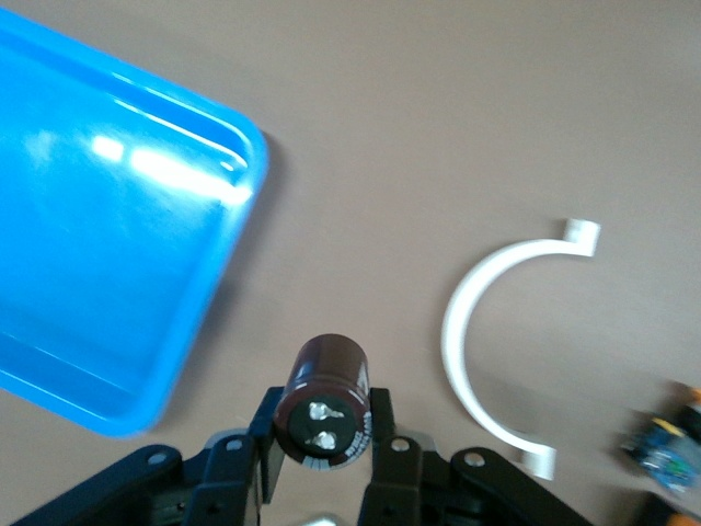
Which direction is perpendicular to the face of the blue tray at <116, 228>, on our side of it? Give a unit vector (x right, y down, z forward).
(-0.04, 0.00, -1.00)
